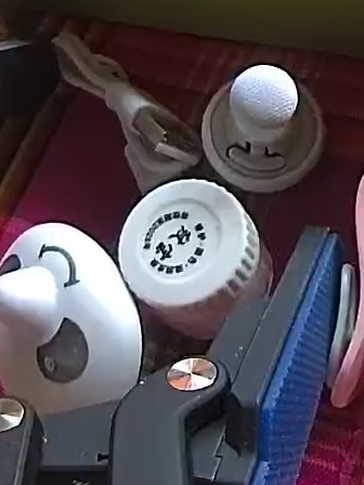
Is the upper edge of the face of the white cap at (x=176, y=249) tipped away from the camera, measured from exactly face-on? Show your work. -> Normal (right, down, forward): [-0.37, -0.42, -0.83]
Result: Yes.
